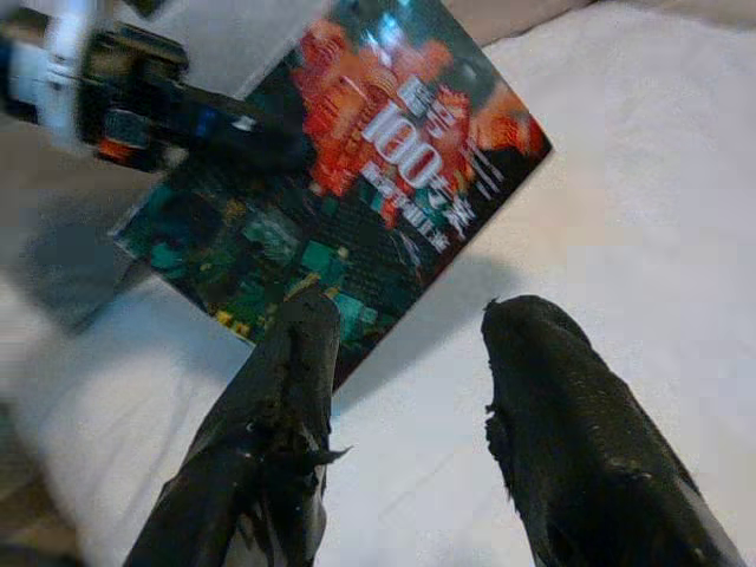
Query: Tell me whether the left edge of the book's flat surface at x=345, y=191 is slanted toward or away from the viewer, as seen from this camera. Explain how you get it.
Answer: Normal (right, down, forward): [0.22, 0.19, -0.96]
Result: toward
